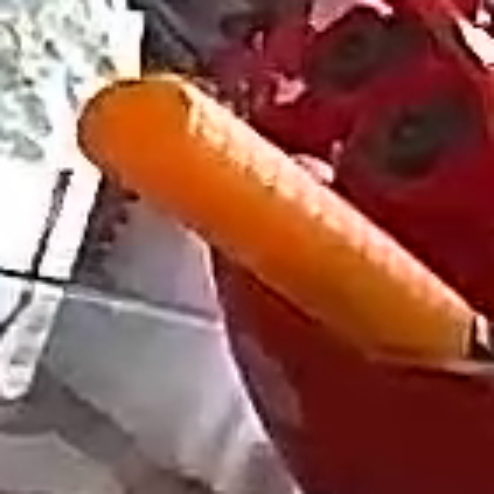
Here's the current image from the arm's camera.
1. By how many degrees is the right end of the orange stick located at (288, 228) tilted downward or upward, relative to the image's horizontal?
Down by 36 deg.
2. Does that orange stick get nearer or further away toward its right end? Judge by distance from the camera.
Further away.
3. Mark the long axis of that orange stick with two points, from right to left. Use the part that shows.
(479, 375) and (90, 93)
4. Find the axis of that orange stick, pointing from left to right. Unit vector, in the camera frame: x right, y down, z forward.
(0.65, 0.42, 0.64)
